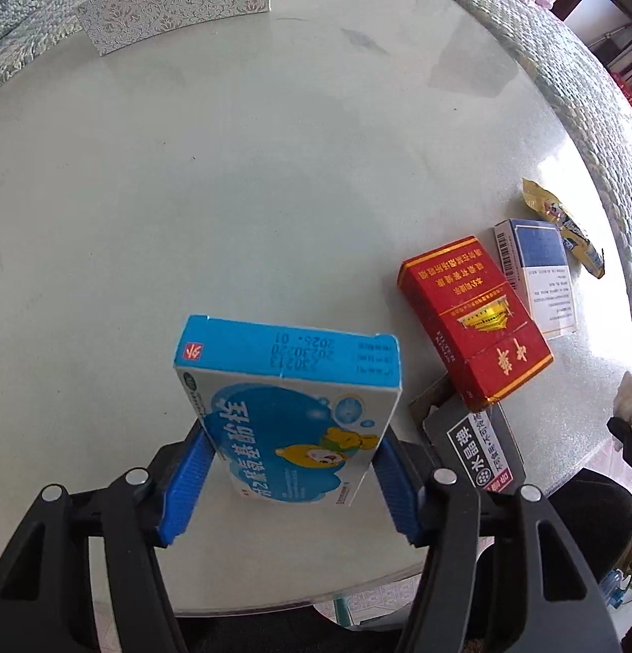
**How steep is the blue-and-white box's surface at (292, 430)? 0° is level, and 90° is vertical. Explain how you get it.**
Normal (right, down, forward): (-0.07, 0.64, -0.77)
Up: (0.10, -0.05, -0.99)
Result: 44°

